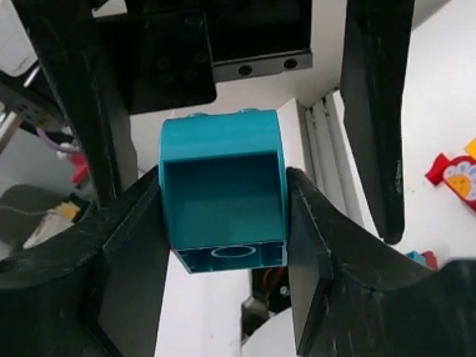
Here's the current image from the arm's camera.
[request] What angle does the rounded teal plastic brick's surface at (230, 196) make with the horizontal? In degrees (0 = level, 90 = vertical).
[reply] 61 deg
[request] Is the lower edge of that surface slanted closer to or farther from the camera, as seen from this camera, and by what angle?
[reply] Farther by 3 deg
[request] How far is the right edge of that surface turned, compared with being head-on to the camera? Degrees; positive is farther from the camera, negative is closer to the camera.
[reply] -3
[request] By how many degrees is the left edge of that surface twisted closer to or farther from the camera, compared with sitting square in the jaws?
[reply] Farther by 1 deg
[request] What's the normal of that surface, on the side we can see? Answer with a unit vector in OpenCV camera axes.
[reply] (-0.04, 0.01, -1.00)
